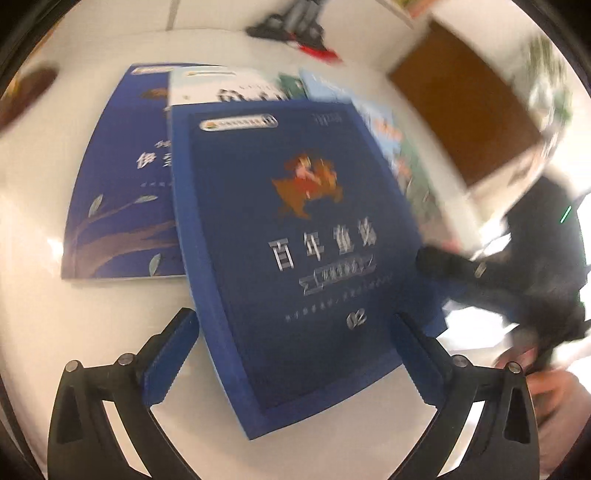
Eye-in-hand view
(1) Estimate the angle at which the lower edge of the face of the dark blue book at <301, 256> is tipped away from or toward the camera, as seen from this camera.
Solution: 15° toward
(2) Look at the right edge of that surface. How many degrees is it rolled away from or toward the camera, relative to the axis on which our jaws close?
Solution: 17° away
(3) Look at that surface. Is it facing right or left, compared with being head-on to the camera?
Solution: Right
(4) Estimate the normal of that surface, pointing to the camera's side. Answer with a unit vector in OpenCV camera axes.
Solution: (0.31, -0.31, -0.90)
